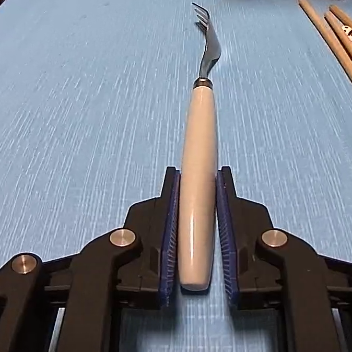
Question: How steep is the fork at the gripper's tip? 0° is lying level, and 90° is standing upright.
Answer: 4 degrees

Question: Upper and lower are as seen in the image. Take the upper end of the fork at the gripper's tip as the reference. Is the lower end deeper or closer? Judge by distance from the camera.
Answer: closer

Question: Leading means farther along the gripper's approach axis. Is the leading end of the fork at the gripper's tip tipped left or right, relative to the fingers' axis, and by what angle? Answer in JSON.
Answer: {"direction": "right", "degrees": 5}

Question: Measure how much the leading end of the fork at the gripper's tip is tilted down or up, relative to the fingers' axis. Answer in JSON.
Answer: {"direction": "up", "degrees": 21}

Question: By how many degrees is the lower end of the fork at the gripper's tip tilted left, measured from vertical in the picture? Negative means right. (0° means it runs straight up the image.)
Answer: 5

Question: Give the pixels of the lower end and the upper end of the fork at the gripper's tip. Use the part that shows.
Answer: [187, 293] and [213, 4]

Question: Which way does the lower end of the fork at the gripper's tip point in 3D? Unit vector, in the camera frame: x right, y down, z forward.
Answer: [-0.12, 0.77, -0.62]

